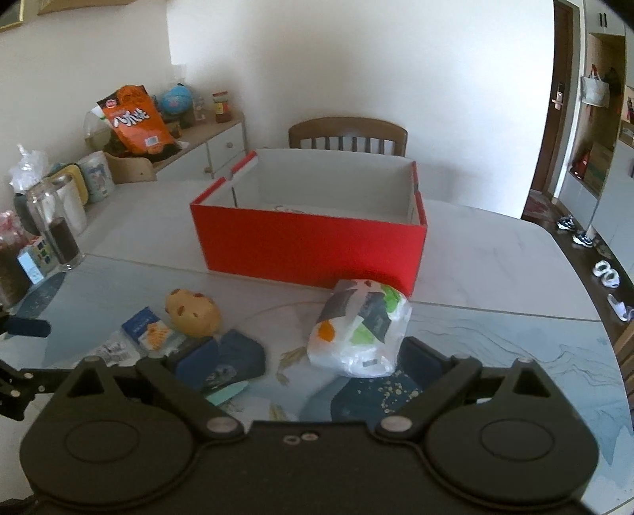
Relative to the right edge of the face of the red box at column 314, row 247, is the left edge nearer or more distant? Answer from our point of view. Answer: More distant
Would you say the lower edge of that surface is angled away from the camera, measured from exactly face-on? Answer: Yes
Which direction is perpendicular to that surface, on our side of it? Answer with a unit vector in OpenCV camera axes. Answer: (-0.23, 0.64, -0.73)
